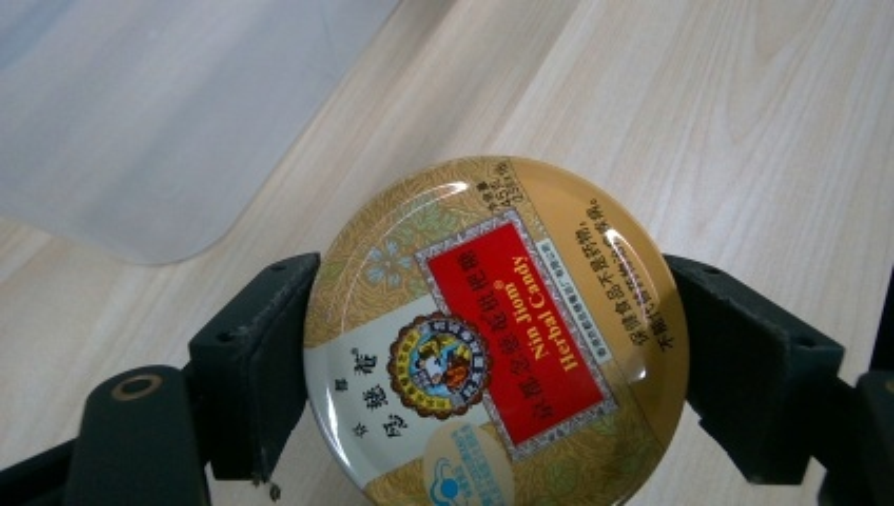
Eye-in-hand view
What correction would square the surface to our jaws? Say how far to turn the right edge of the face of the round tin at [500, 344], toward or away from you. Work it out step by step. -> Normal (right, down, forward): x=0.02, y=-0.14, z=-0.99
Line between the fingertips: x=1.00, y=0.01, z=0.00
Result: turn it toward me by 1°
